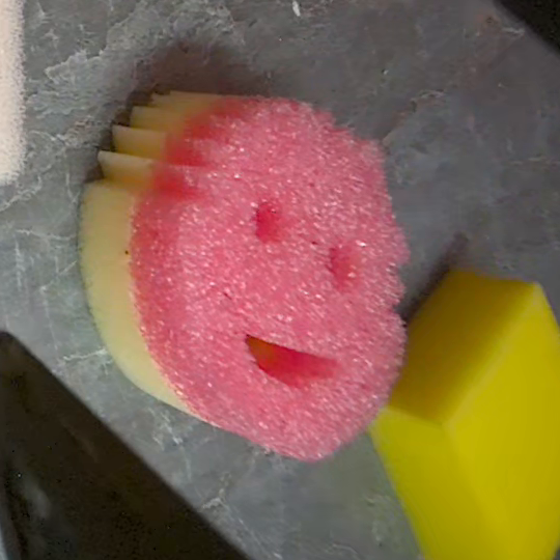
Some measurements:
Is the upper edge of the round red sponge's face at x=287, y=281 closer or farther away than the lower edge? Closer
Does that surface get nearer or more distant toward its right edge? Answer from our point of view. More distant
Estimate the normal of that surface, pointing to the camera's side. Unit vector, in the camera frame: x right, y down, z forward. [0.83, 0.14, -0.54]
